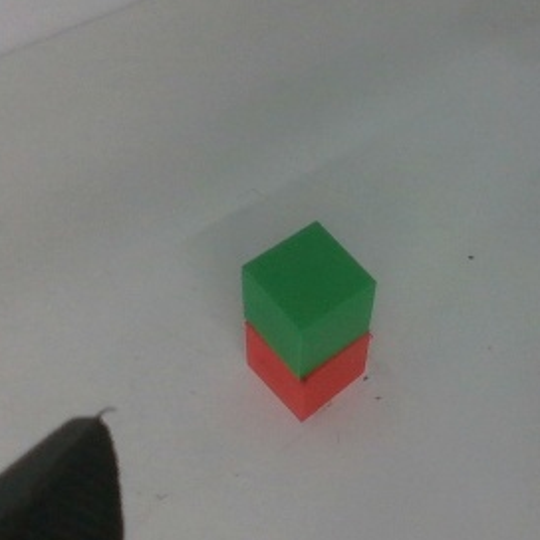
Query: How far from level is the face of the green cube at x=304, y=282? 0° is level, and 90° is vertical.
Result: 3 degrees
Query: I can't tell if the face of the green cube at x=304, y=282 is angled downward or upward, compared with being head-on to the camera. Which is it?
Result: up
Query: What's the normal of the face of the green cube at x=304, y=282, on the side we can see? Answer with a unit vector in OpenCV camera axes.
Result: (0.01, -0.54, -0.84)
